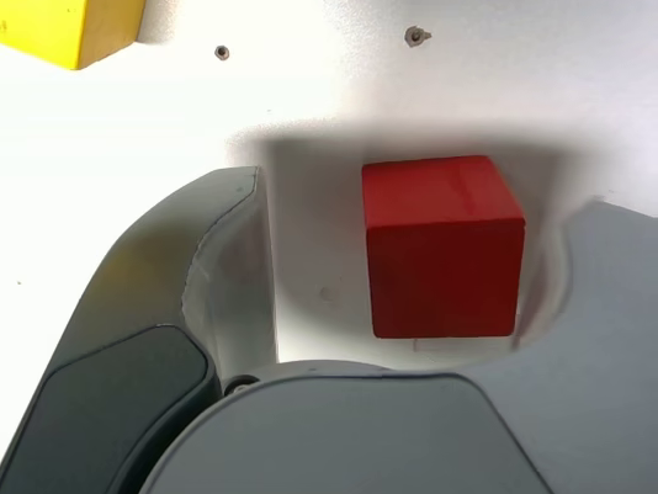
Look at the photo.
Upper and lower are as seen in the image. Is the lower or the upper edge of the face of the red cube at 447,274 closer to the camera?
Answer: Upper
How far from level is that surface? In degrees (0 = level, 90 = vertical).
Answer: 5 degrees
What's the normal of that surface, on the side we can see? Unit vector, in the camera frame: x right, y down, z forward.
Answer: x=0.01, y=0.48, z=-0.88
